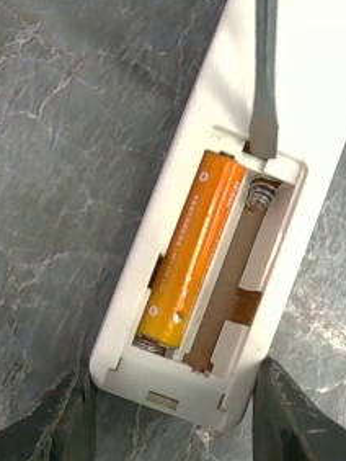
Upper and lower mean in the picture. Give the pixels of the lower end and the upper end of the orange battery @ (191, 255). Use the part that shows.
(153, 351) and (230, 157)
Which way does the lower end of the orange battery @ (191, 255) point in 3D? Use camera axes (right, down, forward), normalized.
(-0.37, 0.92, -0.08)
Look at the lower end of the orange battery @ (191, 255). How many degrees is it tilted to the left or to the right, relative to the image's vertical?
22° left
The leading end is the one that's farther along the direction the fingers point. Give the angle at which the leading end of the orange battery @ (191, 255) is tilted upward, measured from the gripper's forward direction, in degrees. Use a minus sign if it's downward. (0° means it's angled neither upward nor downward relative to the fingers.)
41
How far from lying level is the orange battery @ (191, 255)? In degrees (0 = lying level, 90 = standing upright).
3°
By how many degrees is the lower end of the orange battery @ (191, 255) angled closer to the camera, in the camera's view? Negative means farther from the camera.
3
